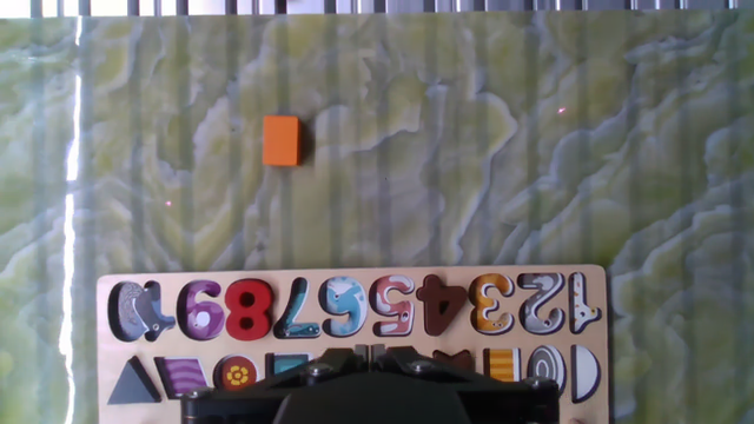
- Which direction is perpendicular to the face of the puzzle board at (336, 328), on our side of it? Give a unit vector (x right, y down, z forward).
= x=-0.02, y=0.00, z=-1.00
